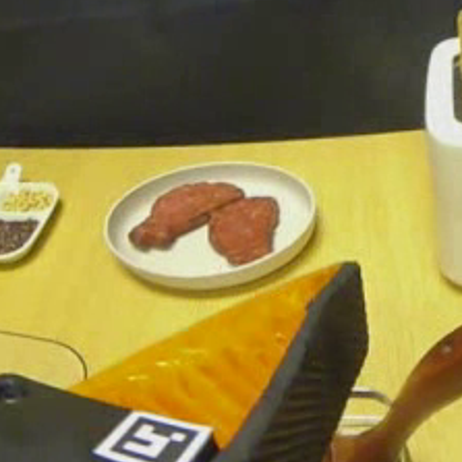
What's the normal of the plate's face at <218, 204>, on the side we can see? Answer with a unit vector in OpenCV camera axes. x=-0.24, y=-0.77, z=-0.59
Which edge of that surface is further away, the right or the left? the left edge
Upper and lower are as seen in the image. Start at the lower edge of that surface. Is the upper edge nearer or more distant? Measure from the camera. more distant
